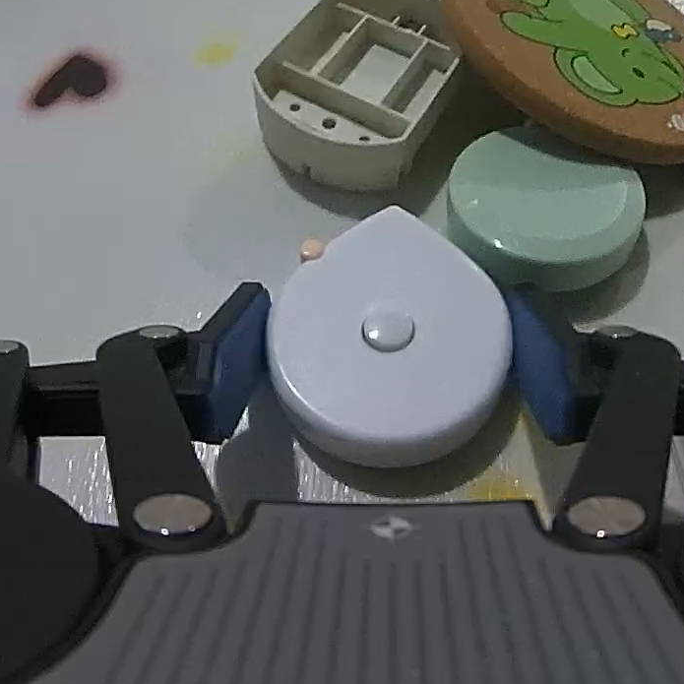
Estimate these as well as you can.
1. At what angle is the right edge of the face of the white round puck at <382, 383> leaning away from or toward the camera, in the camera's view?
0°
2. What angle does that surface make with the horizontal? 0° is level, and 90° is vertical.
2°
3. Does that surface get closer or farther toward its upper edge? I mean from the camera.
farther
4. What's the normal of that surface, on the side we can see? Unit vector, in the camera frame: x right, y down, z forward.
(-0.04, -0.44, -0.90)
